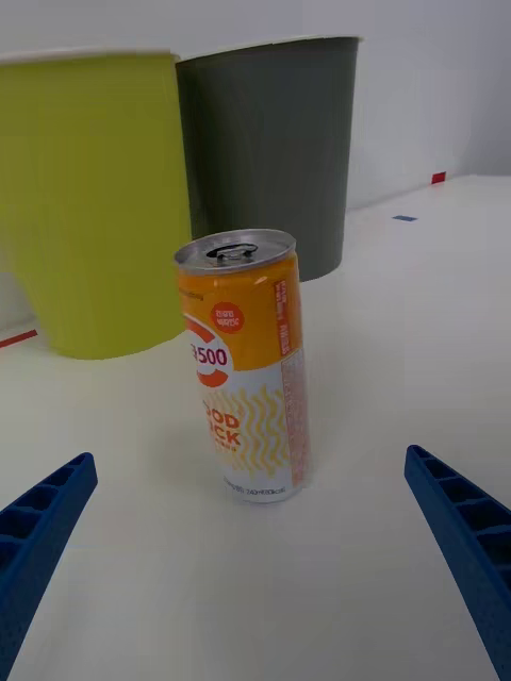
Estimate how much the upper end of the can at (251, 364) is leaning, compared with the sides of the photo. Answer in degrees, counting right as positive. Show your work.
Ends: upper (236, 230); lower (267, 502)
Result: -6
